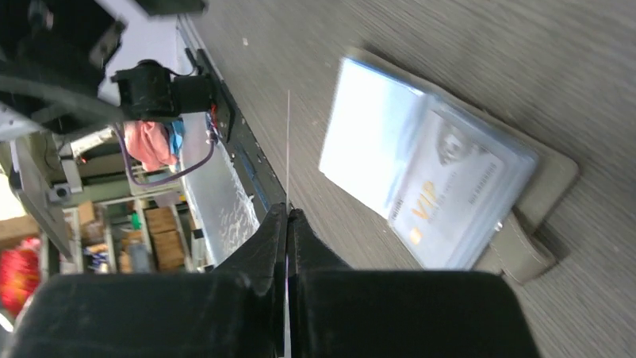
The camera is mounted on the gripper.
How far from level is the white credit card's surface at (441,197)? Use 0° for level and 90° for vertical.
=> 4°.
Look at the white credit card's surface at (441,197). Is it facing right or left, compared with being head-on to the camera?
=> Left.
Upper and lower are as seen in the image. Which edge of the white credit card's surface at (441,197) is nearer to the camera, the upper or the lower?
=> The upper edge.
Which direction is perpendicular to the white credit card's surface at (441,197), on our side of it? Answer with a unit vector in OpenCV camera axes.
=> x=-0.88, y=0.15, z=-0.44
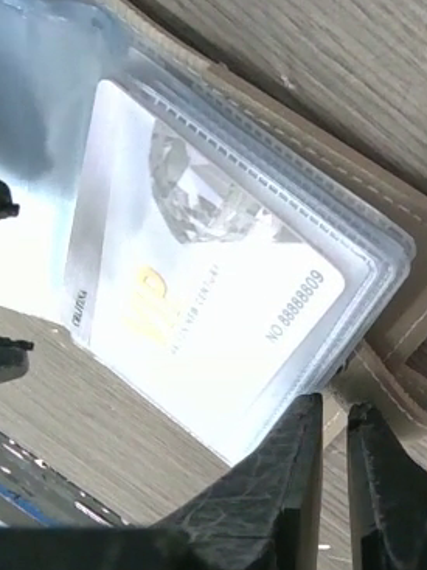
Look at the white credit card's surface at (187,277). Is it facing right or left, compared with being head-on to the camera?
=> Left.
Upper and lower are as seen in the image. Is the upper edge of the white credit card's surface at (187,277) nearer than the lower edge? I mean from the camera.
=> Yes.
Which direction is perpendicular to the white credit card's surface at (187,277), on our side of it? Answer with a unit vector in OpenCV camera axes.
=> x=-0.58, y=0.56, z=-0.59
